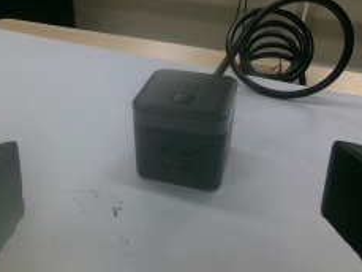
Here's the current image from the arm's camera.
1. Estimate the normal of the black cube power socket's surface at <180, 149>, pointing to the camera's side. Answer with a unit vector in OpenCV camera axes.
(-0.23, 0.54, -0.81)
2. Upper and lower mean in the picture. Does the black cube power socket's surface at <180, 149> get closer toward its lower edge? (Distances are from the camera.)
no
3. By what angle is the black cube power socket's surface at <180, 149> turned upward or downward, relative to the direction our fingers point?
down by 17 degrees
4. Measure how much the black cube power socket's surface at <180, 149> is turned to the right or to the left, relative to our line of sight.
left by 16 degrees
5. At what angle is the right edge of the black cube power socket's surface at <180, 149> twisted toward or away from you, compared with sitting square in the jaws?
toward by 19 degrees
